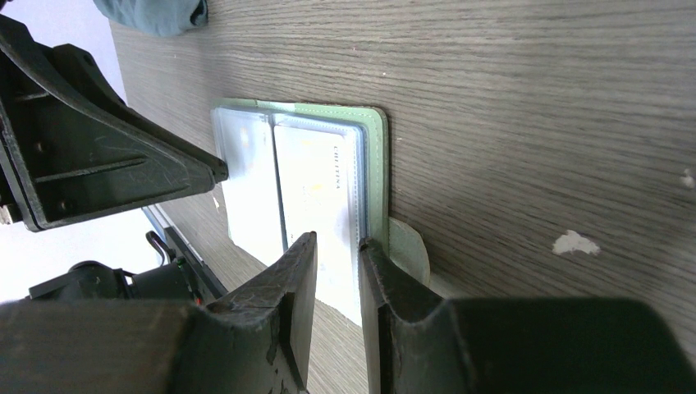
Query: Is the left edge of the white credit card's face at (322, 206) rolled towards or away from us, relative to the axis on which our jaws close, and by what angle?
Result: 48 degrees away from us.
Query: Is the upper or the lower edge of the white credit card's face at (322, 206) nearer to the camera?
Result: The upper edge.
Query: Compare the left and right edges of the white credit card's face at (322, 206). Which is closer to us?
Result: The right edge.
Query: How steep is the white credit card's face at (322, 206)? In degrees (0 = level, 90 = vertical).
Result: 3 degrees.
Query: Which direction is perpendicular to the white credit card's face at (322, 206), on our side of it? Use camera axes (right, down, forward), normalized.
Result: x=-0.73, y=0.26, z=-0.63
